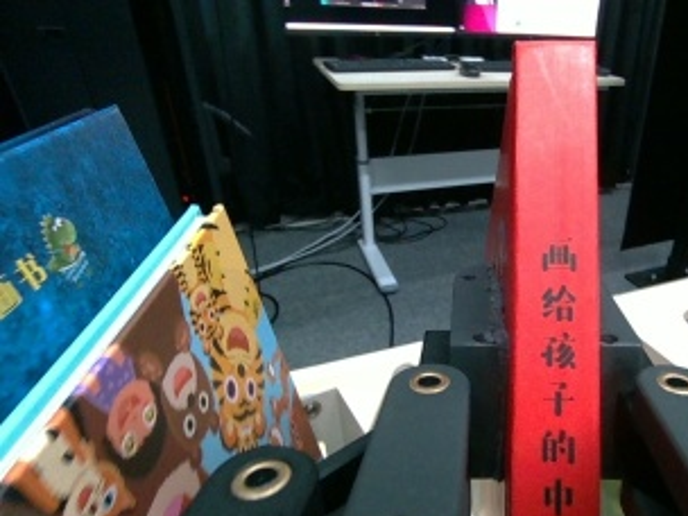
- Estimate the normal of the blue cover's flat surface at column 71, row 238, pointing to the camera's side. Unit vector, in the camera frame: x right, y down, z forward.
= [0.98, -0.17, -0.12]
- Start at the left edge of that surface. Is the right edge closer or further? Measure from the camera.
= further
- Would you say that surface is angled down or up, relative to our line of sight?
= up
